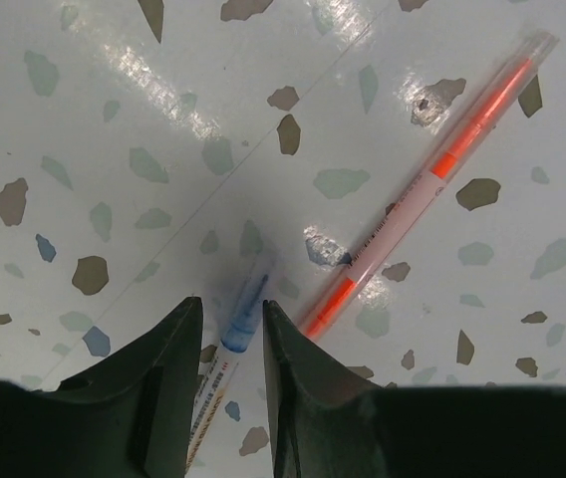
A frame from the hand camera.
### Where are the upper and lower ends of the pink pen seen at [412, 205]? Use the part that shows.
[549, 33] and [307, 335]

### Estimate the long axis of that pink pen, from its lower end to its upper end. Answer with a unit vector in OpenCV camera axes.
[0.55, -0.79, -0.27]

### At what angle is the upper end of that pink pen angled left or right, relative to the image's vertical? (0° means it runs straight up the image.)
39 deg right

